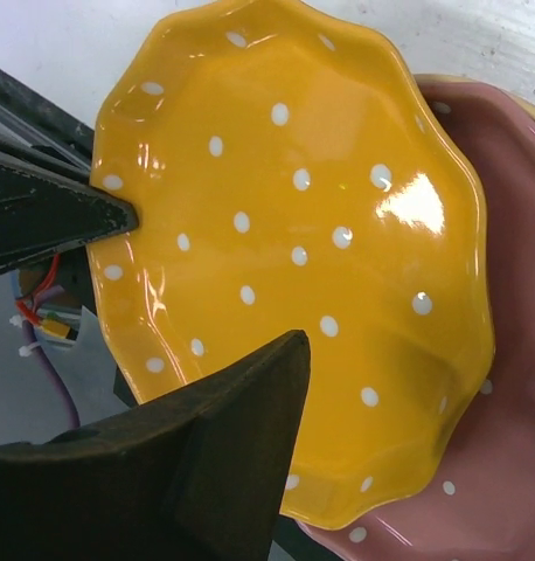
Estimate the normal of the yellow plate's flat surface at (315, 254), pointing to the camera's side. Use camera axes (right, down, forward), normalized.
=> [-0.71, 0.18, -0.68]
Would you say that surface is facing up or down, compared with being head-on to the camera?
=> Down
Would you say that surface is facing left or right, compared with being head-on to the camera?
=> Left
